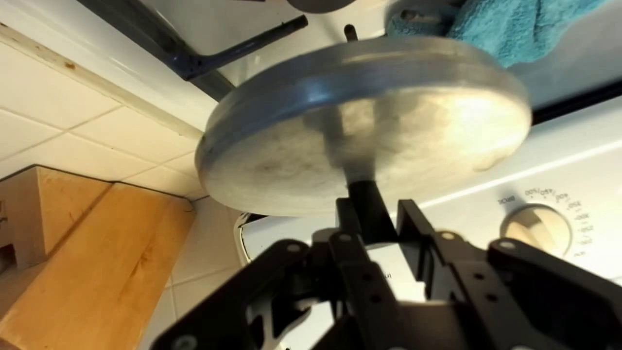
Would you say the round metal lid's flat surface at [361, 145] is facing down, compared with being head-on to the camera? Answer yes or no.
yes
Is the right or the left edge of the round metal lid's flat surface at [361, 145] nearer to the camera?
left
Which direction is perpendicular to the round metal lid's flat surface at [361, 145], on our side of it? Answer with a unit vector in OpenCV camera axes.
[0.11, 0.92, -0.38]
